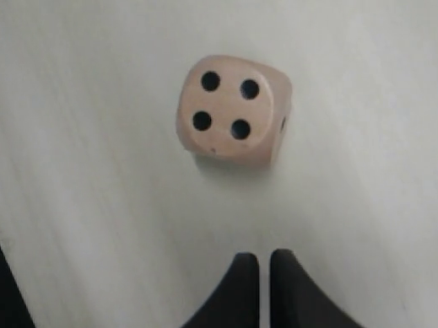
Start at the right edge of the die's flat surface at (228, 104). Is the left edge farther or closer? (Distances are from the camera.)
Farther

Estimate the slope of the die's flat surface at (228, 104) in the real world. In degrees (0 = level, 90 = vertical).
2°

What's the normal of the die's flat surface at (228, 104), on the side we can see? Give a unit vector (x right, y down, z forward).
x=-0.22, y=-0.06, z=-0.97

